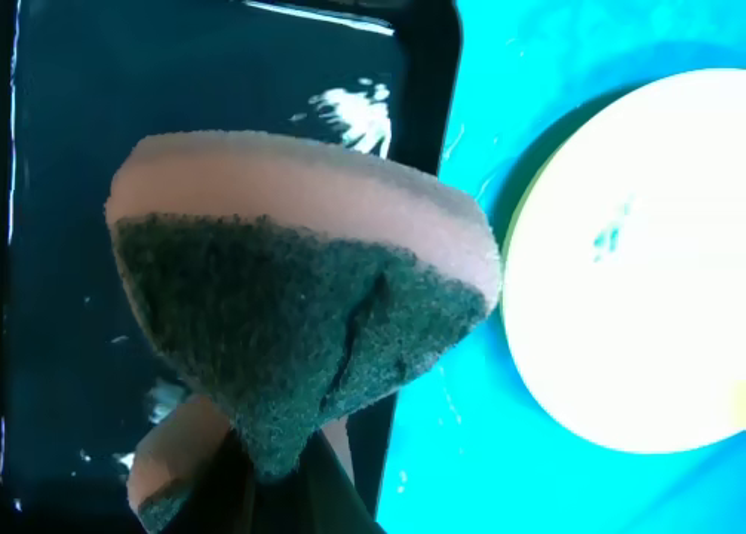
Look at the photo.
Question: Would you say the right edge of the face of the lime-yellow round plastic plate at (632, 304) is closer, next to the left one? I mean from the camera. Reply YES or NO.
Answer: NO

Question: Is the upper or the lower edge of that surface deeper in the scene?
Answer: lower

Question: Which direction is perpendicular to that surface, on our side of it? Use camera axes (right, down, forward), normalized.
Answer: [0.27, 0.20, -0.94]

